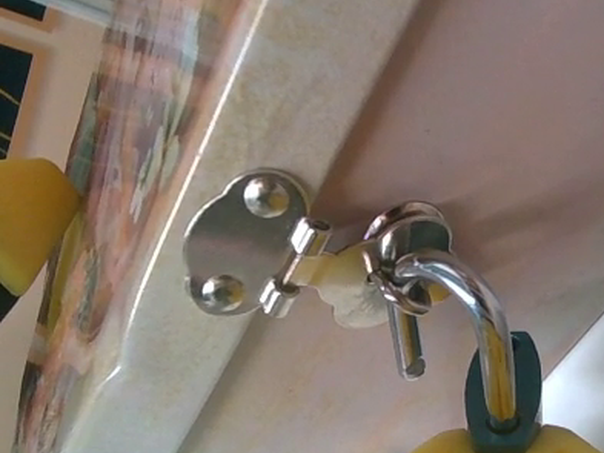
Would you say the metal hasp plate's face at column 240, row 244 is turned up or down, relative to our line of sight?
Down

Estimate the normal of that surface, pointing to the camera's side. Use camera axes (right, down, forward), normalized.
(0.17, 0.51, -0.84)

